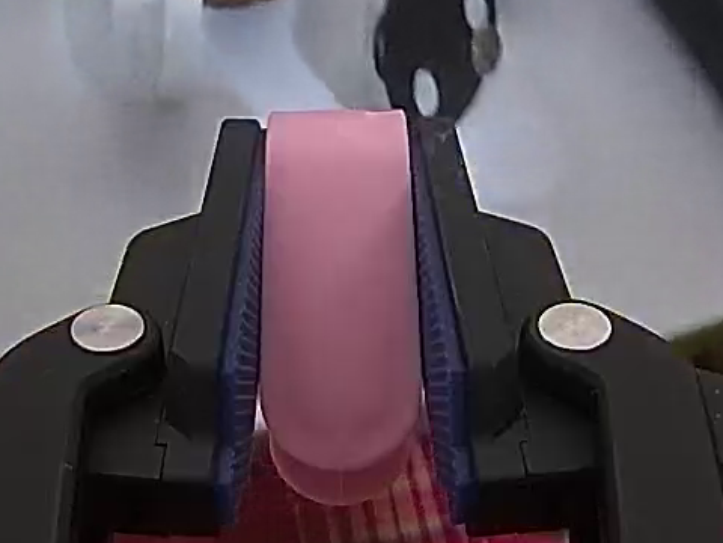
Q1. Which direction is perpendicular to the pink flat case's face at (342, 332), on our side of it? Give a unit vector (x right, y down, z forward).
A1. x=0.04, y=-0.12, z=-0.99

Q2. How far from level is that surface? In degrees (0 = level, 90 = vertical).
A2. 17°

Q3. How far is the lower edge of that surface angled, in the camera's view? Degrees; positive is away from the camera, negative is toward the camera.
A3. -3

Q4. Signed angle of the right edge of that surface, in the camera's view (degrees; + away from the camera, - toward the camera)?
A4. 1

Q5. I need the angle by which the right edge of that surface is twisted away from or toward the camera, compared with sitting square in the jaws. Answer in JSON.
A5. {"direction": "none", "degrees": 0}

